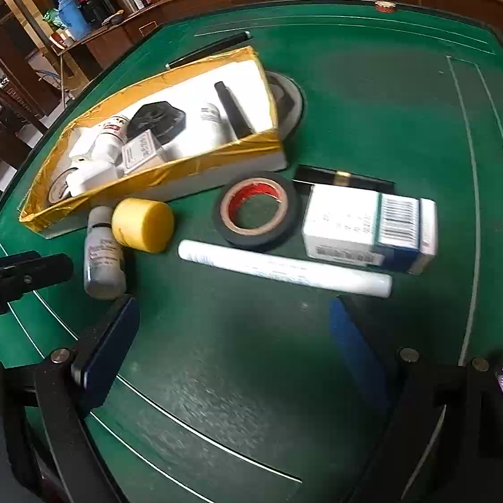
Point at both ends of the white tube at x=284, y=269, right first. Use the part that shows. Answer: x=391, y=288 and x=178, y=247
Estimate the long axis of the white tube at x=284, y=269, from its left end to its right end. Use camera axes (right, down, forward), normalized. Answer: (0.93, 0.18, -0.33)
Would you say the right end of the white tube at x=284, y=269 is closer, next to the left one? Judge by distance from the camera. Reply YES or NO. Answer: YES
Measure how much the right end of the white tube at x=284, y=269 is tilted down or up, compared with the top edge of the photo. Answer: 11 deg down
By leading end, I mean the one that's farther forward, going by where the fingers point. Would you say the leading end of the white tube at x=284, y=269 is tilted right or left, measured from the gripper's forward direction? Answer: left
